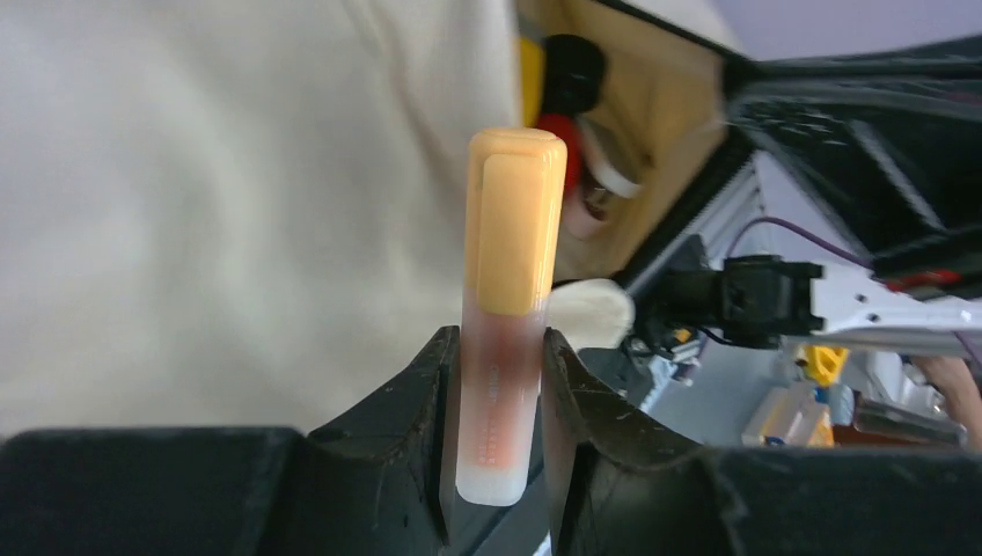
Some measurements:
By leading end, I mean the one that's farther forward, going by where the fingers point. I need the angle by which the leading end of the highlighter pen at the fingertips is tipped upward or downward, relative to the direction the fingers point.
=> up by 65°
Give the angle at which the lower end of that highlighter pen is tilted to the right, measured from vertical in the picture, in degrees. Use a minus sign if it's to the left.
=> -4
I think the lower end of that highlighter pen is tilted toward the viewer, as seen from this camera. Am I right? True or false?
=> false
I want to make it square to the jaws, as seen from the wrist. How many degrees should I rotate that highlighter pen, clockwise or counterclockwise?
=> turn it CCW by 3°
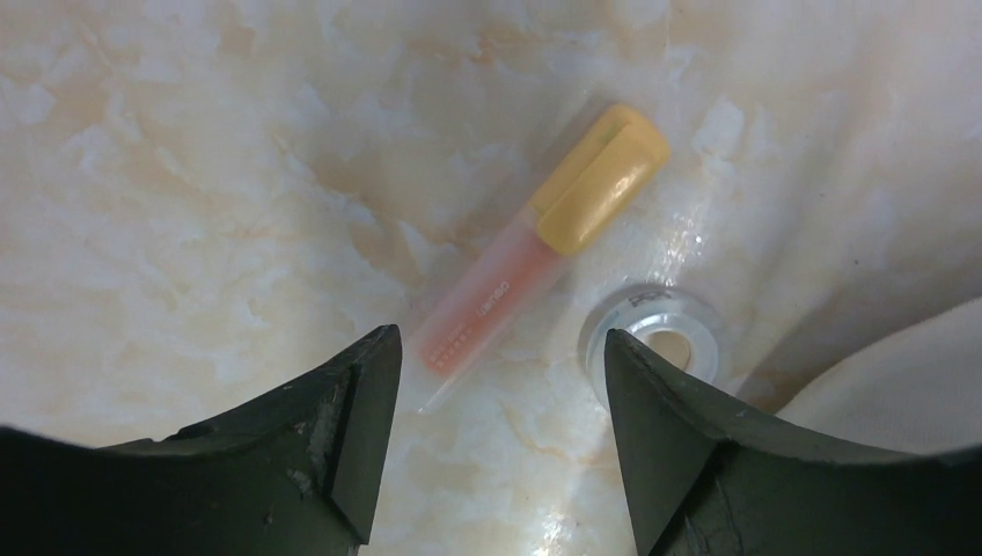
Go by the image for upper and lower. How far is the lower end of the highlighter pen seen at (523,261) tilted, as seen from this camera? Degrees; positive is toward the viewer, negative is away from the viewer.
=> -13
